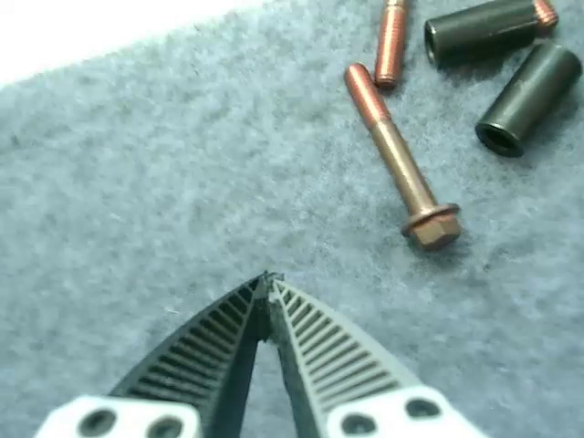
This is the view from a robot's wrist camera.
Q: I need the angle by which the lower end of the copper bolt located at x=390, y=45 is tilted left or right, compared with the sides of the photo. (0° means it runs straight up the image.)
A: 7° left
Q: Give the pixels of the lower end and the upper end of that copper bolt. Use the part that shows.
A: x=385, y=87 and x=396, y=0
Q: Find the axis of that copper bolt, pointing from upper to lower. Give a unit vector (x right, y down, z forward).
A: x=-0.14, y=0.99, z=-0.07
